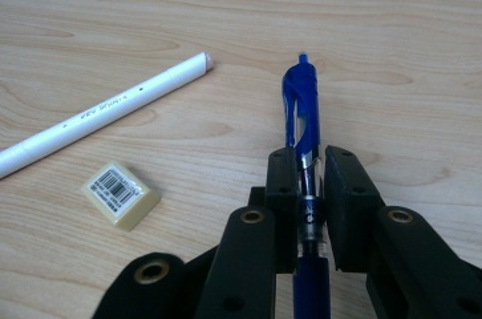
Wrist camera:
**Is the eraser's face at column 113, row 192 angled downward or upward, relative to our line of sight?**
up

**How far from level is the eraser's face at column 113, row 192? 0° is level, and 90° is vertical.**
1 degree

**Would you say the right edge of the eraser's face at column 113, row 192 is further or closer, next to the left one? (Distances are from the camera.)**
closer

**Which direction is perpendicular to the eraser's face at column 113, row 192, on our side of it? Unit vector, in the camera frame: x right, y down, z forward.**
[-0.23, -0.49, -0.84]

